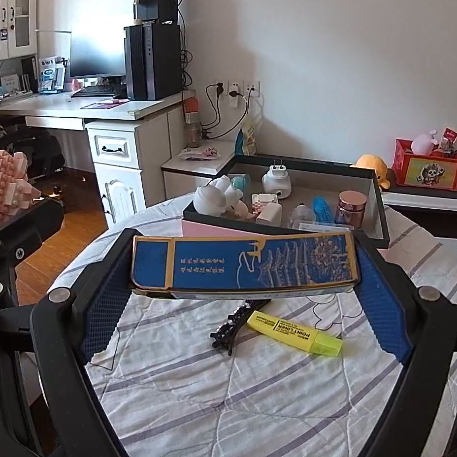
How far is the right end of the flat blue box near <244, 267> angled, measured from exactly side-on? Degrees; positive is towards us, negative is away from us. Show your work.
Ends: right <357, 258>; left <130, 265>
Axis, left to right (right, down, forward): (1.00, -0.02, -0.04)
Result: 0

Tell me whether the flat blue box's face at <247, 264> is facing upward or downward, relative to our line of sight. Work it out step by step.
Normal (right, down, forward): (-0.05, -0.42, -0.91)
Result: up

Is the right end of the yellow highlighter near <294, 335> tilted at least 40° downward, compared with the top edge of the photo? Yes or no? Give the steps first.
Ends: right <341, 351>; left <248, 317>
Result: no

